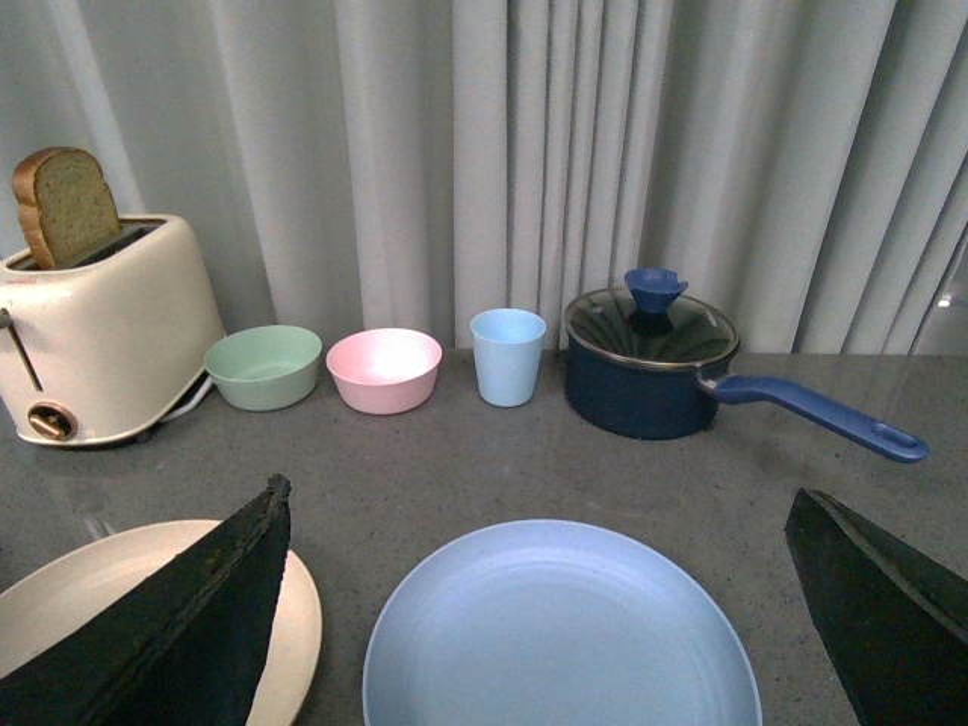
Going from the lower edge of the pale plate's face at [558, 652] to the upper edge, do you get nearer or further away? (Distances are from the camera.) Further away
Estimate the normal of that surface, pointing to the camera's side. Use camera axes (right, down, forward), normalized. (0.02, -0.86, -0.52)
